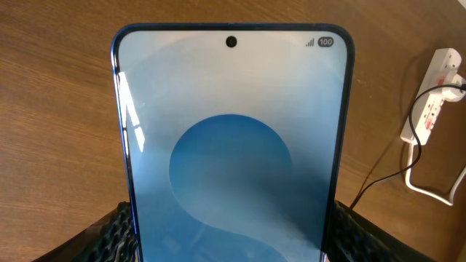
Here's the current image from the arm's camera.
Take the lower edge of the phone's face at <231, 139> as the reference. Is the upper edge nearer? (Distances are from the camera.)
Yes.
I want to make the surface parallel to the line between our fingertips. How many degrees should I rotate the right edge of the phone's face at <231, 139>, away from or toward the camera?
0 degrees.
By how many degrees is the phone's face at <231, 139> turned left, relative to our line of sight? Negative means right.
1
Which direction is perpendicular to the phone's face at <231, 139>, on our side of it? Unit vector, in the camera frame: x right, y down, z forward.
x=0.00, y=0.27, z=-0.96
